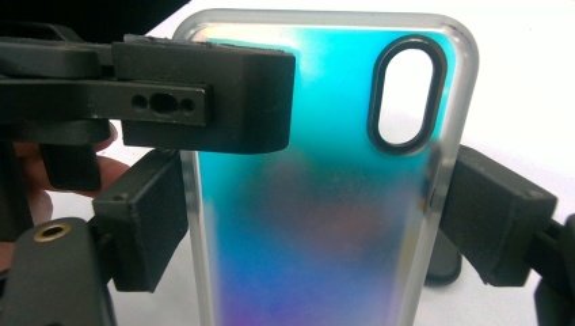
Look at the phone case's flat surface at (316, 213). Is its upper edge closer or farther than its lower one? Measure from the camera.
closer
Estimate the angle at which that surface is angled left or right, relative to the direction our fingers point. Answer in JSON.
{"direction": "left", "degrees": 2}
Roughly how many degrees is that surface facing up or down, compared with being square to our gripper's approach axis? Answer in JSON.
{"direction": "down", "degrees": 2}
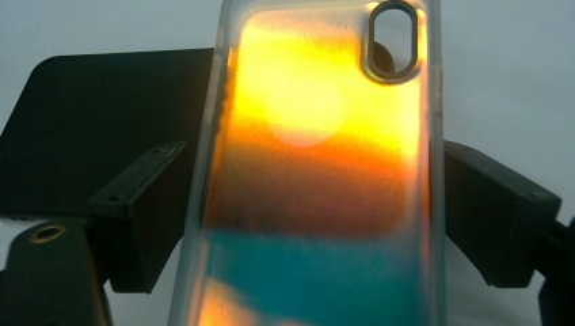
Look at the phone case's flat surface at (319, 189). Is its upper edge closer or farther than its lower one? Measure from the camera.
farther
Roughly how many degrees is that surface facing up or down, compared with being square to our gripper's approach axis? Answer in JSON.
{"direction": "up", "degrees": 32}
